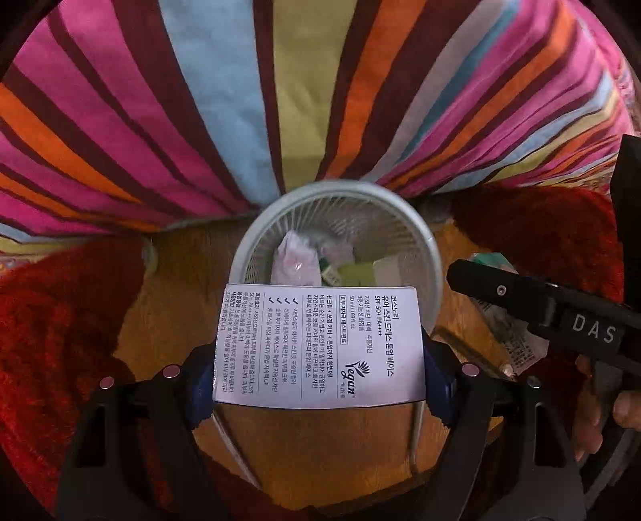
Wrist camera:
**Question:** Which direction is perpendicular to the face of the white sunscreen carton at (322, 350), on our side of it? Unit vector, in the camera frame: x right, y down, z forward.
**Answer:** (0.06, -0.47, -0.88)

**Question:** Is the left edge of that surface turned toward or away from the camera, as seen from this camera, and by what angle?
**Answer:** toward by 4 degrees

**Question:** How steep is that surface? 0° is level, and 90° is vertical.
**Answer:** 33 degrees

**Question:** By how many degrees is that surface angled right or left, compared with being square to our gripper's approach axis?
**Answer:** right by 4 degrees

